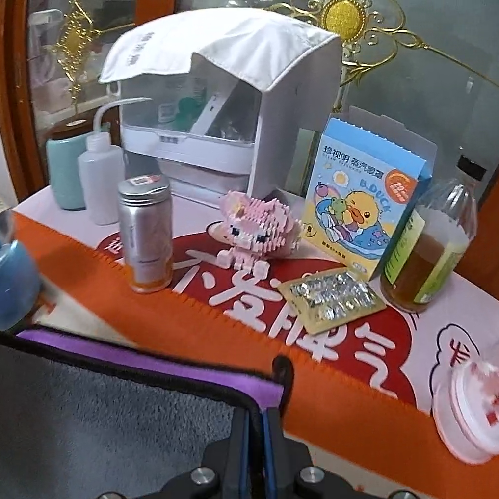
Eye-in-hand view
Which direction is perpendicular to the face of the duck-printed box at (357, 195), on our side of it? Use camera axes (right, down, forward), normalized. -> [-0.68, 0.38, -0.63]
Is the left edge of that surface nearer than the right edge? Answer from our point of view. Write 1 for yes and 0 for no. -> 0
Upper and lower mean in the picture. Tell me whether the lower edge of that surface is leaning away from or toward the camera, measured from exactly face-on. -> Away from the camera.
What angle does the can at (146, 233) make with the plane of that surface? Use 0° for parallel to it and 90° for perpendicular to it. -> 8 degrees.
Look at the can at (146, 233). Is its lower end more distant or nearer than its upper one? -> More distant.
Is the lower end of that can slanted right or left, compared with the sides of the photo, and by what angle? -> Right by 1 degree.
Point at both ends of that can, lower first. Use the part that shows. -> (148, 292) and (147, 175)
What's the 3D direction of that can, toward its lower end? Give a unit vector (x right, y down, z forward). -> [-0.17, 0.86, 0.48]
